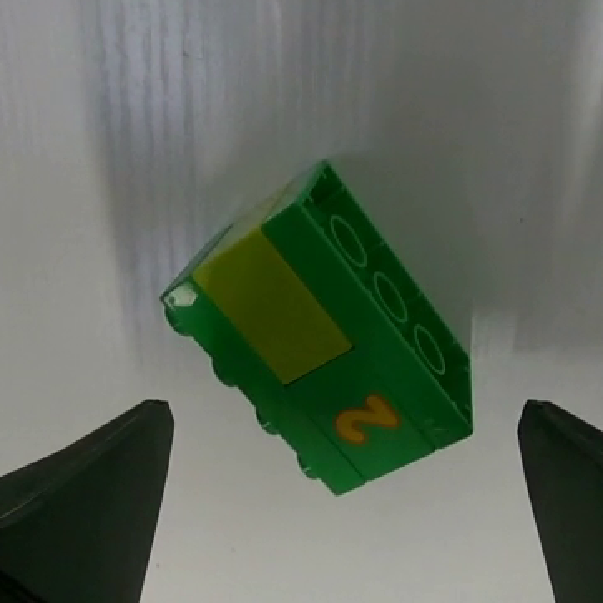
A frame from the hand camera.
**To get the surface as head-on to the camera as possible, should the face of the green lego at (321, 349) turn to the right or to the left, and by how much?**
turn it 8° right

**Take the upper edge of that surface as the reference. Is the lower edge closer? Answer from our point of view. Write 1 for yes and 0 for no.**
0

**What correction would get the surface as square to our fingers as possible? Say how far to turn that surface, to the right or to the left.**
turn it 5° right

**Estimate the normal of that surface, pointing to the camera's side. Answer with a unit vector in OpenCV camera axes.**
(-0.14, 0.45, -0.88)

